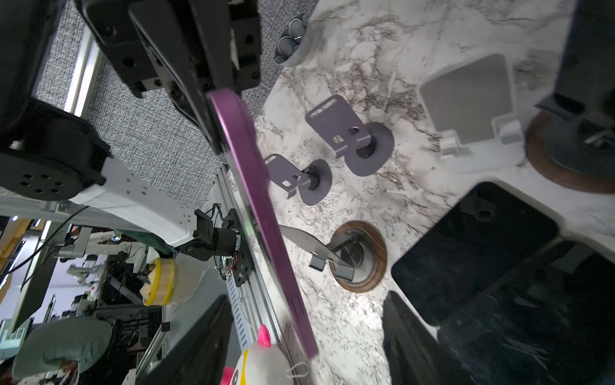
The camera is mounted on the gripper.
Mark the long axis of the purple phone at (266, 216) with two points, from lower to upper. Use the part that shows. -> (311, 358) and (224, 87)
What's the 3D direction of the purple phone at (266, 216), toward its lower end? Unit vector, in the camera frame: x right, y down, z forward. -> x=0.21, y=0.88, z=0.43
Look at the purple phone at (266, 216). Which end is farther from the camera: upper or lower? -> Lower
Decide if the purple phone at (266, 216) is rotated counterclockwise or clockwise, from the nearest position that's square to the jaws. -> CCW
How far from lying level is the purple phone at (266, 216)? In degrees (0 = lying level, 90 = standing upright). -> 41°
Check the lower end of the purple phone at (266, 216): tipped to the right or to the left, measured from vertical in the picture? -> Right
